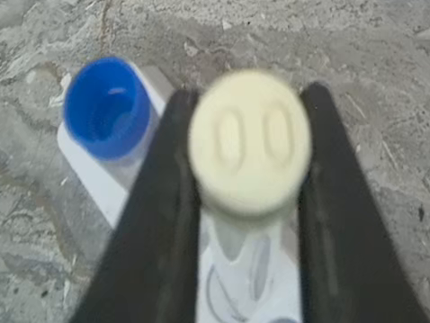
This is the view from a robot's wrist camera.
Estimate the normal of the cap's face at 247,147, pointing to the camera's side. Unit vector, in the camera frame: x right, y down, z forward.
x=-0.02, y=-0.22, z=-0.97
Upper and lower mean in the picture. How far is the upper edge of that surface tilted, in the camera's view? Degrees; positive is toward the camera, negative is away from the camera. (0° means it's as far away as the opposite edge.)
-14
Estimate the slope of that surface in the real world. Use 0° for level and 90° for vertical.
10°
